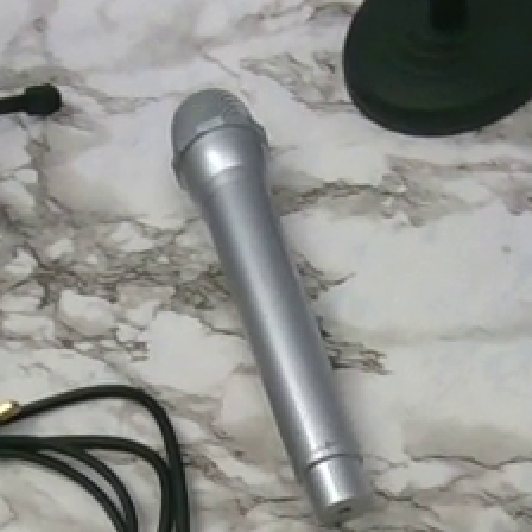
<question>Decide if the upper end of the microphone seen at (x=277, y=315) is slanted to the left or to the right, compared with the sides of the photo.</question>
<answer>Left</answer>
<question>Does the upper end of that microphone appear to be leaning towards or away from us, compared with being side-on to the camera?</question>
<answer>Away</answer>
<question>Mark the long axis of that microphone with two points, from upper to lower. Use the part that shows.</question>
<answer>(x=202, y=91) and (x=346, y=520)</answer>
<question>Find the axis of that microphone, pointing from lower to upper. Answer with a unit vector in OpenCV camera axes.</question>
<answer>(-0.28, -0.77, 0.57)</answer>
